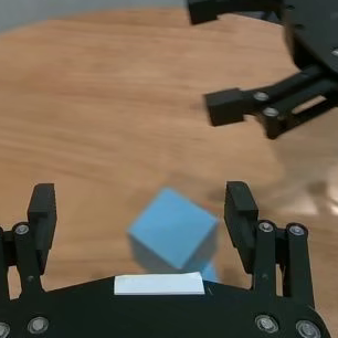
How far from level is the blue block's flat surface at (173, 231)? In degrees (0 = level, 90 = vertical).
3 deg
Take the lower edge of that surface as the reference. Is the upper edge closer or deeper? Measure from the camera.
deeper
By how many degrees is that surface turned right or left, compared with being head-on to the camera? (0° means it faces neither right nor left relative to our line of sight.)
0 deg
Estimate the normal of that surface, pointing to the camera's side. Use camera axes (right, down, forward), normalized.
x=-0.01, y=-0.56, z=-0.83
